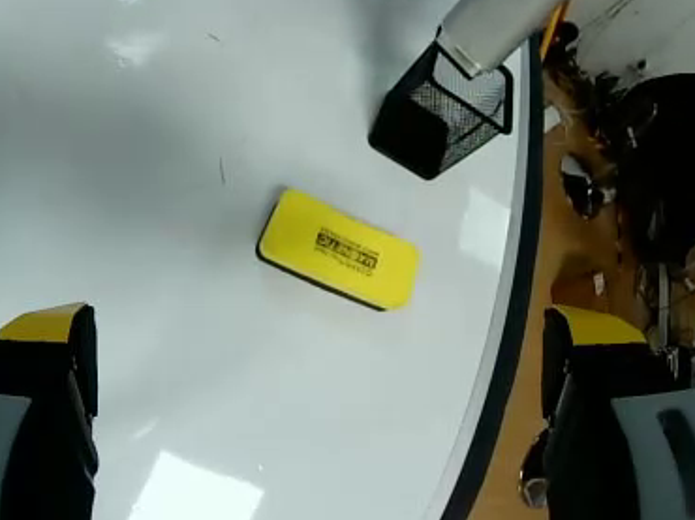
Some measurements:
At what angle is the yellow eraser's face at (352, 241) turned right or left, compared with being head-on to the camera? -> Right by 21 deg
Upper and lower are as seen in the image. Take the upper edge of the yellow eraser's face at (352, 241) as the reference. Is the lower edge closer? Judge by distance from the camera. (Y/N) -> Y
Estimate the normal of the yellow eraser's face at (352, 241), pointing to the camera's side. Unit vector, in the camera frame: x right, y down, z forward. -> [0.34, -0.21, -0.92]
